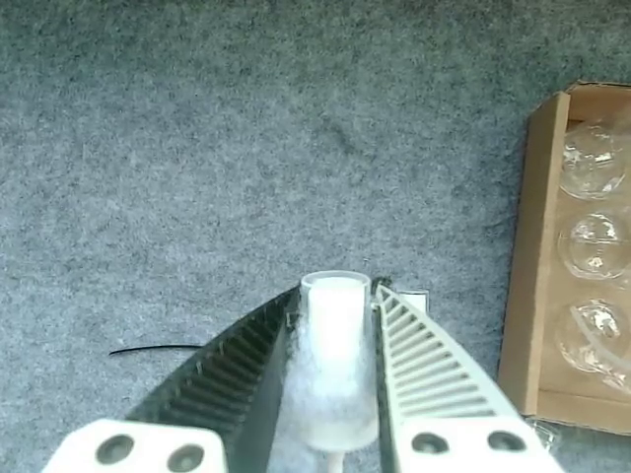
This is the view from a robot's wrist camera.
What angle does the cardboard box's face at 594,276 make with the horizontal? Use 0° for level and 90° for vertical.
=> 1°.
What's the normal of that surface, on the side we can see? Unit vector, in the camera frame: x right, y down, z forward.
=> x=-0.11, y=0.03, z=-0.99
